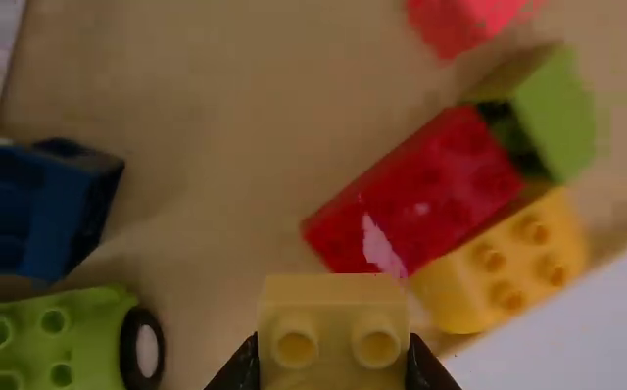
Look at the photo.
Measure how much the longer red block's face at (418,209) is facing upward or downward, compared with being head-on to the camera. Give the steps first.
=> Normal (right, down, forward): x=0.04, y=0.11, z=-0.99
Result: downward by 9 degrees
